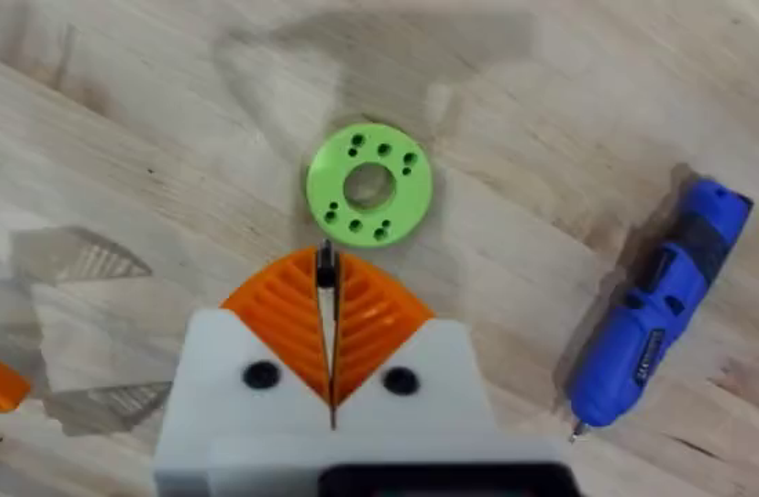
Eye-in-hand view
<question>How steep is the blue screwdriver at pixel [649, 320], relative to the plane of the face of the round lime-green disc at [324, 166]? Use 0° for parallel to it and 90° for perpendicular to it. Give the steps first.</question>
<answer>Ends: lower [570, 441]; upper [735, 188]
Axis, upper to lower (right, down, forward): x=-0.43, y=0.88, z=0.19
Other normal: x=0.12, y=0.32, z=-0.94
Result: 3°</answer>
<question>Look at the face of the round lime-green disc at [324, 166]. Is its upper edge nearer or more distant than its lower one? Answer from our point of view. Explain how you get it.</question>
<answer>Normal (right, down, forward): x=0.12, y=0.32, z=-0.94
Result: nearer</answer>
